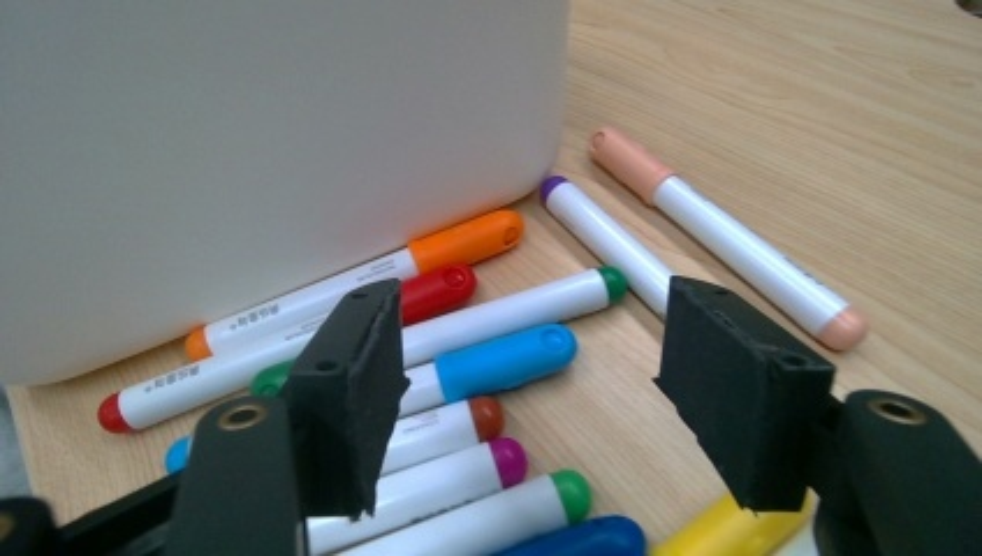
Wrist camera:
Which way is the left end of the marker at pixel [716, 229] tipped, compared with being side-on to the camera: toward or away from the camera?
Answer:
Away from the camera.
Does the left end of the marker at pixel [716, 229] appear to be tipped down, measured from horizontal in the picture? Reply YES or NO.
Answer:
NO
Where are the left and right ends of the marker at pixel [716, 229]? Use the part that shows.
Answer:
[594, 134] and [858, 340]
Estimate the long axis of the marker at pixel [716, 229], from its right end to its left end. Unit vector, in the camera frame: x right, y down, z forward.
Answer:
(-0.52, -0.65, 0.56)
